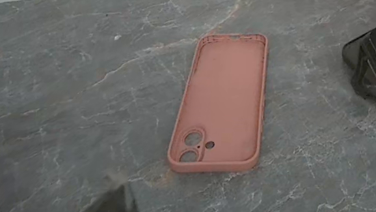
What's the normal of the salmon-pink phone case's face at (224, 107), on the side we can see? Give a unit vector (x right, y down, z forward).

x=-0.19, y=-0.65, z=-0.74

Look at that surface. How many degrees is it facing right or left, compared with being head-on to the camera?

11° left

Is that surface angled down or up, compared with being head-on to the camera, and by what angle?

40° up

